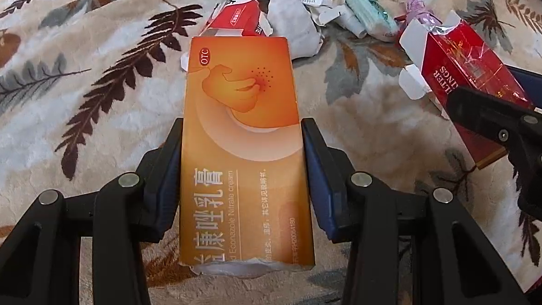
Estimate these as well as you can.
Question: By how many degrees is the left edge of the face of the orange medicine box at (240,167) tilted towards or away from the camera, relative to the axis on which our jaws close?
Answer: towards by 6°

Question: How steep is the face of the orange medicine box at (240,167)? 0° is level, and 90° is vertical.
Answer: 13°

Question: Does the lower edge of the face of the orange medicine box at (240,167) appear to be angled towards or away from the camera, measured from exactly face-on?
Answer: towards

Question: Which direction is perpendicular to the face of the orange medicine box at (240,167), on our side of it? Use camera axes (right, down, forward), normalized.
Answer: x=0.19, y=-0.34, z=-0.92

